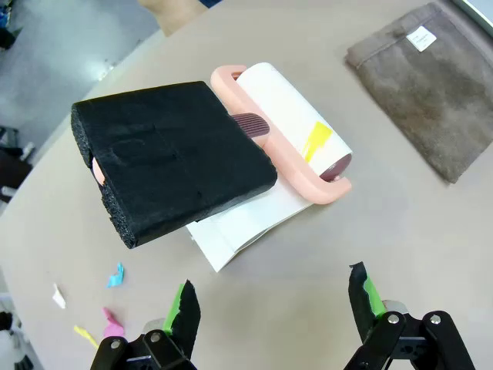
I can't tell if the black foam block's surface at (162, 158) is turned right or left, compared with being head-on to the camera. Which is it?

right

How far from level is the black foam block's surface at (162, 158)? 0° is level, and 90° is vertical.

43°

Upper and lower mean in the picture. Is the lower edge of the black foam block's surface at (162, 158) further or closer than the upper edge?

closer

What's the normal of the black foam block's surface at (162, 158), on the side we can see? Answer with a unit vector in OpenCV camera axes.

[0.42, -0.52, -0.74]

